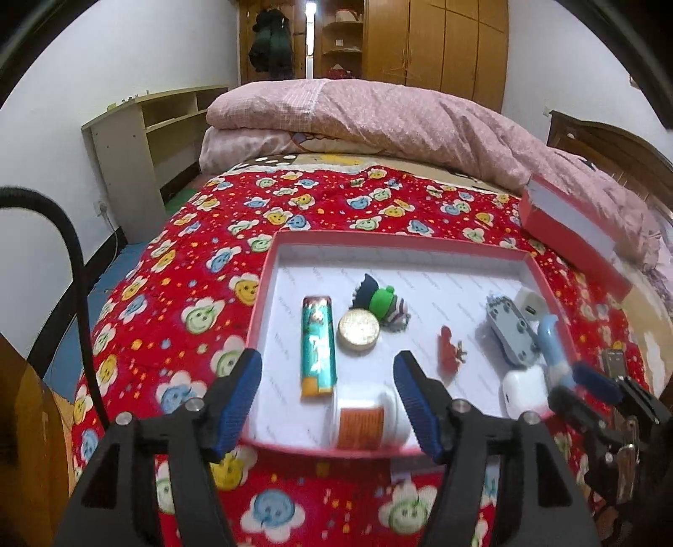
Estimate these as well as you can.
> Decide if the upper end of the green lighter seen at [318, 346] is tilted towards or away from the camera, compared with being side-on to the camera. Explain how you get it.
Ends: upper [314, 296]; lower [321, 397]
Axis, lower to upper (right, down, forward): x=-0.10, y=-0.75, z=0.65
Result: Away from the camera.
